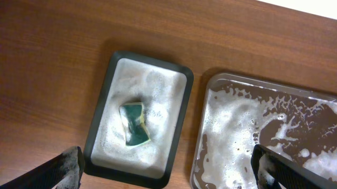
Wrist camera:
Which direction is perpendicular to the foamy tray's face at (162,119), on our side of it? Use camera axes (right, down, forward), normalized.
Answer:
x=0.09, y=-0.08, z=-0.99
